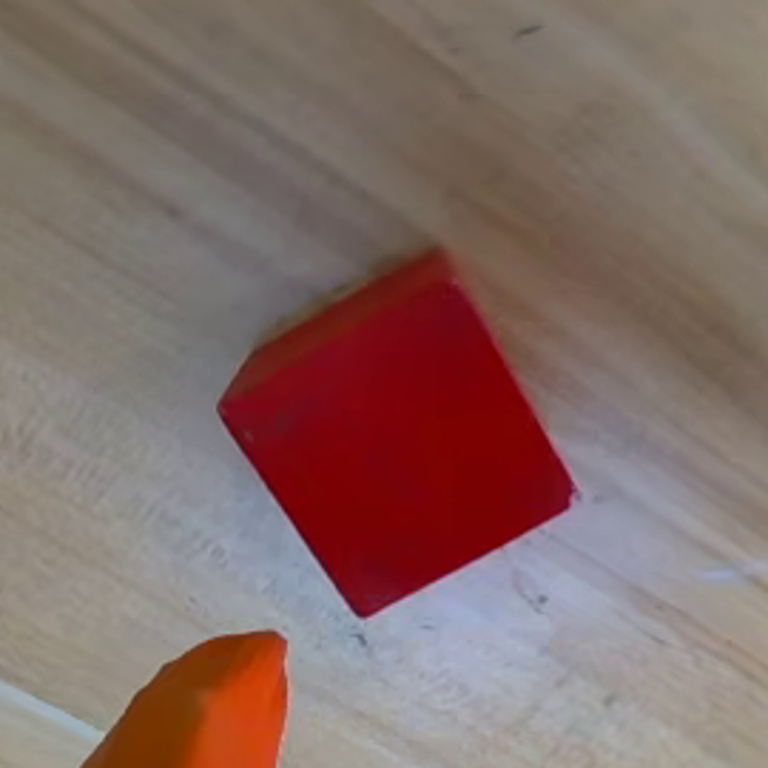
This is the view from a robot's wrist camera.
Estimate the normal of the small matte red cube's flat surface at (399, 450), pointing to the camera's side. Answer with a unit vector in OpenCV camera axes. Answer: (-0.04, 0.18, -0.98)
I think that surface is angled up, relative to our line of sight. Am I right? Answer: No.
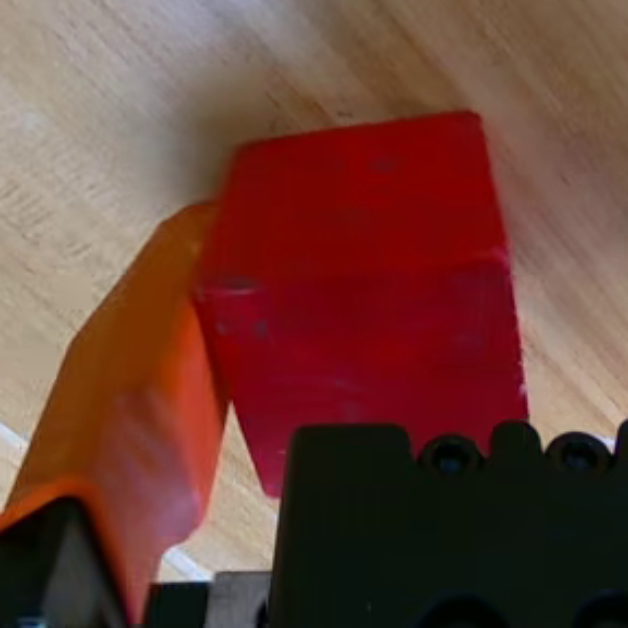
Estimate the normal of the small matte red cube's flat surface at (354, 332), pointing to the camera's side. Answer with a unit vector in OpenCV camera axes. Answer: (-0.14, 0.58, -0.80)
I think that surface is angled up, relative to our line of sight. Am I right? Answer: No.
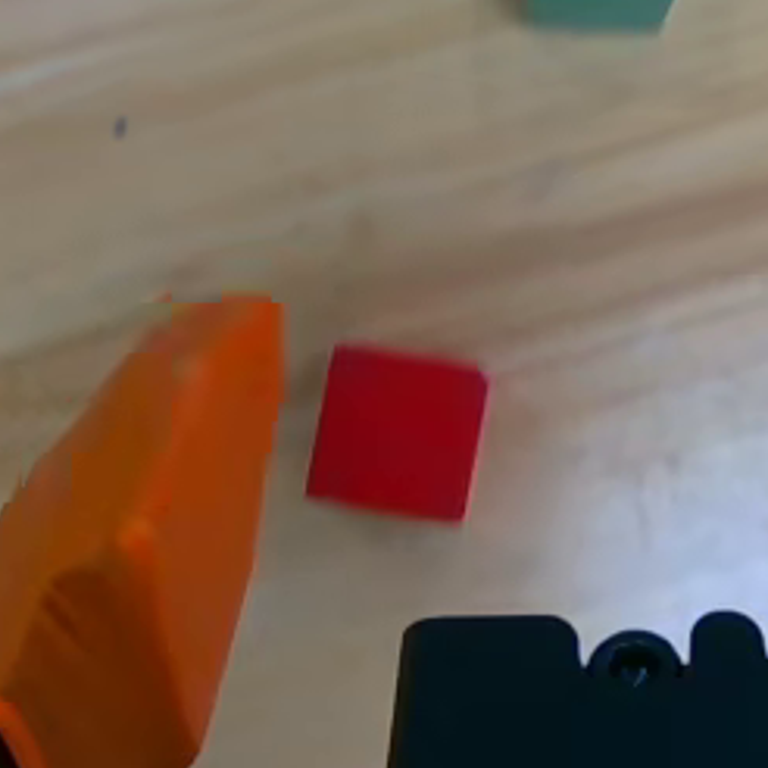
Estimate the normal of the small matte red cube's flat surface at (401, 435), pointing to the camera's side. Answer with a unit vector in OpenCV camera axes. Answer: (-0.04, 0.03, -1.00)
